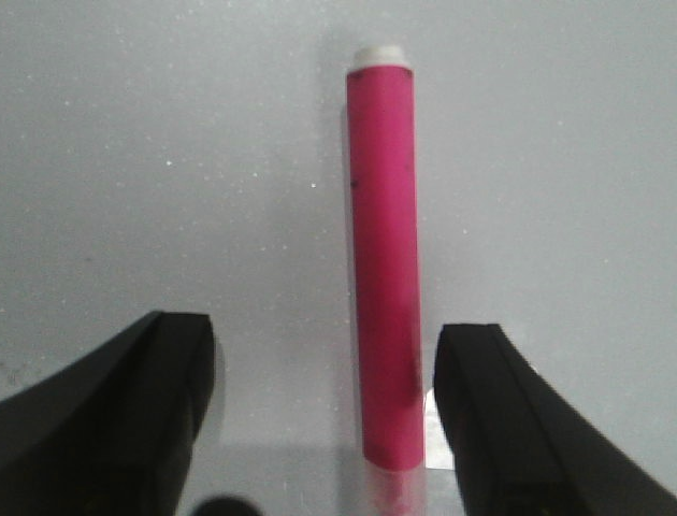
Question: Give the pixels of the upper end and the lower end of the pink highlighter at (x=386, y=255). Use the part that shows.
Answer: (x=377, y=46) and (x=396, y=471)

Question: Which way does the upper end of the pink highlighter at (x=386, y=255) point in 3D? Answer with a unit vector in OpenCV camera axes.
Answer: (-0.05, -0.99, -0.15)

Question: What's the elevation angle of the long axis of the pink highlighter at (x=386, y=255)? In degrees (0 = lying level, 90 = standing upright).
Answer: 2 deg.

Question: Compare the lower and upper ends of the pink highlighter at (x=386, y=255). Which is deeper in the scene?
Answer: Lower.

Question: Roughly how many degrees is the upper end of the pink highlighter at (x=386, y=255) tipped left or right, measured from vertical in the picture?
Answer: Left by 3 deg.

